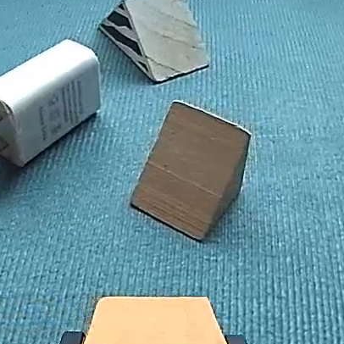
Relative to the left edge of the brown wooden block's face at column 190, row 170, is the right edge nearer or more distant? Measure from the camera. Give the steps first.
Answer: Normal (right, down, forward): (-0.40, -0.06, -0.92)
Result: Nearer
